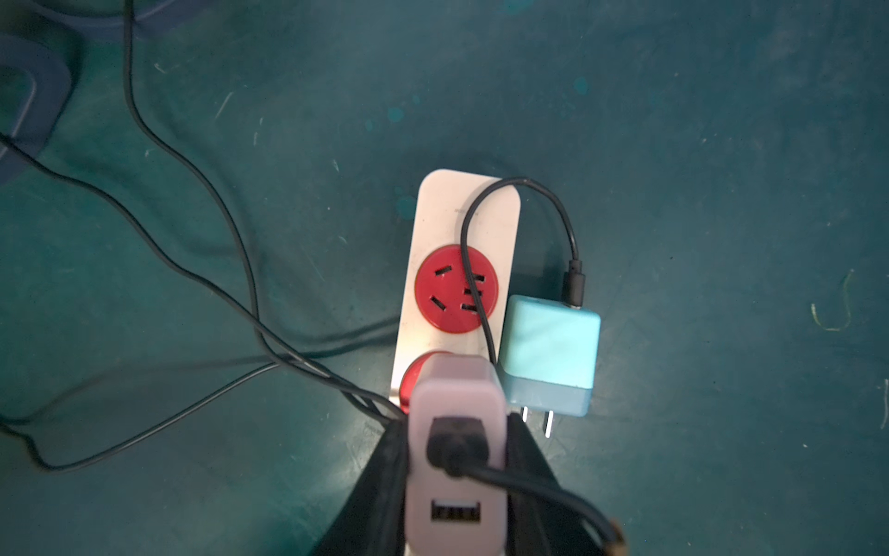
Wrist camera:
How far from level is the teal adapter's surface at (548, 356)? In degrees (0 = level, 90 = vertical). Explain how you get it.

Normal (right, down, forward): x=-0.02, y=0.01, z=-1.00
Up: x=-0.01, y=0.08, z=-1.00
Result: 4 degrees

